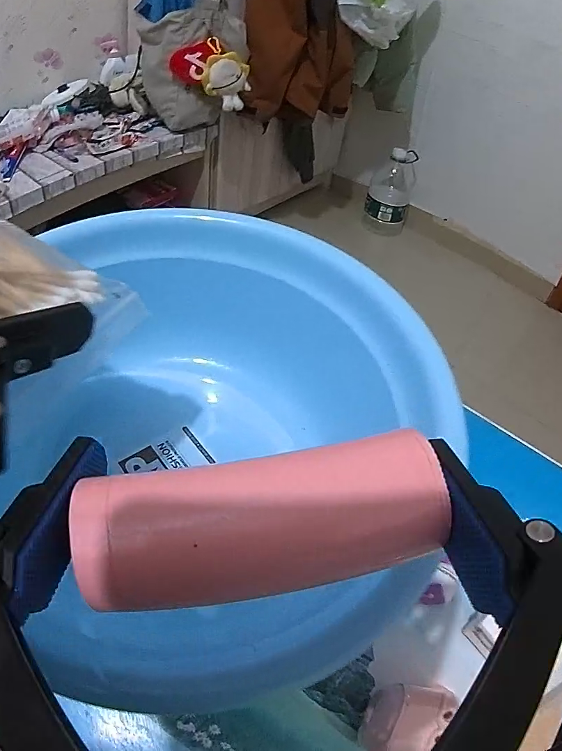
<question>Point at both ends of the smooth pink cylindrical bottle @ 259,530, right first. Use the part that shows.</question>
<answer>443,477 and 70,555</answer>
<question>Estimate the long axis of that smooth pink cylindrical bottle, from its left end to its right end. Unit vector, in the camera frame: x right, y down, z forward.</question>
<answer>(0.96, -0.17, 0.20)</answer>
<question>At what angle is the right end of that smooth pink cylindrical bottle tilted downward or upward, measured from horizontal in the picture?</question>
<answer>Upward by 12°</answer>
